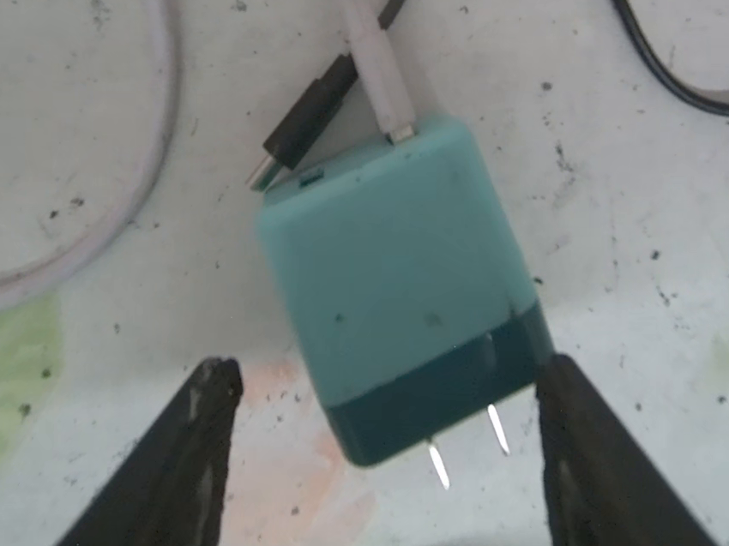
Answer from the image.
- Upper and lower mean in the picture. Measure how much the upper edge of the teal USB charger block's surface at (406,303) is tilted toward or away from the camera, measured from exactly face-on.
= toward the camera by 20 degrees
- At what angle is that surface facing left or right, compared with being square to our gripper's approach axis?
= right by 4 degrees
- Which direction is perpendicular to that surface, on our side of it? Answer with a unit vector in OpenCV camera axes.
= x=0.04, y=0.29, z=-0.96
